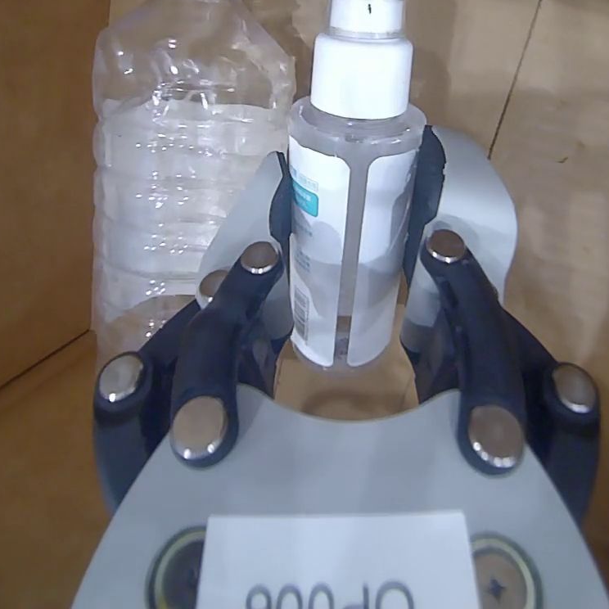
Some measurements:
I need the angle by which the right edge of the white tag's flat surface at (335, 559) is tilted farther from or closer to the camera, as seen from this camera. closer to the camera by 3°
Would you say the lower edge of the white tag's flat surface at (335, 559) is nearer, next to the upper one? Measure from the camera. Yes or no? yes
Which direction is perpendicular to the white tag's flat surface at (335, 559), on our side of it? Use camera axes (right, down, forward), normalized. (-0.10, -0.58, -0.81)
